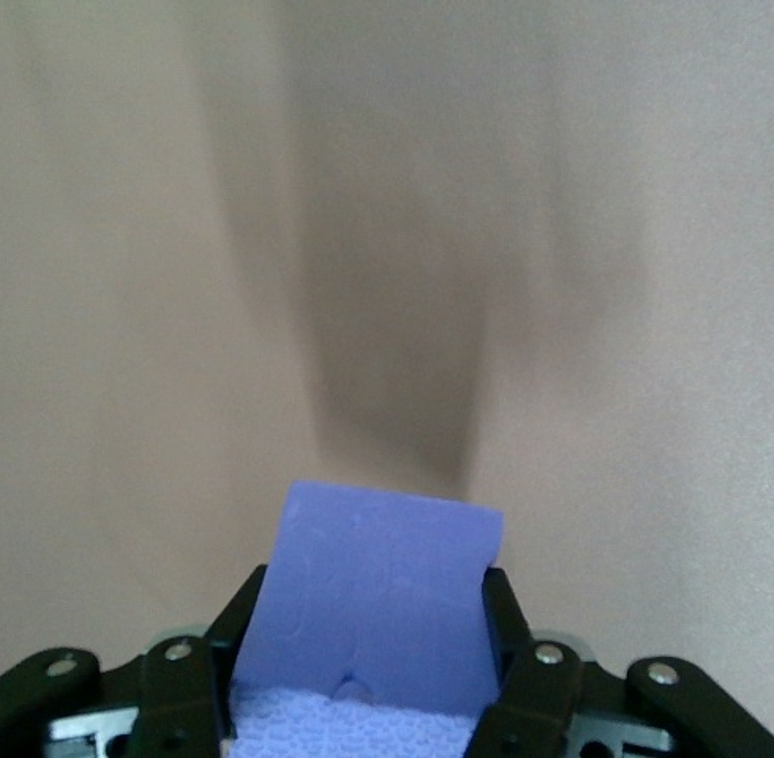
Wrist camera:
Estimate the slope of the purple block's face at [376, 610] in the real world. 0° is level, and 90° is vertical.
77°

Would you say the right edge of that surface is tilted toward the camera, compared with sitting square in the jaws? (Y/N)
N

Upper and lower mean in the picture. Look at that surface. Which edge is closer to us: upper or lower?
Lower

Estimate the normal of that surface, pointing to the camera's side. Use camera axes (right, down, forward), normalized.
x=0.12, y=-0.83, z=-0.55

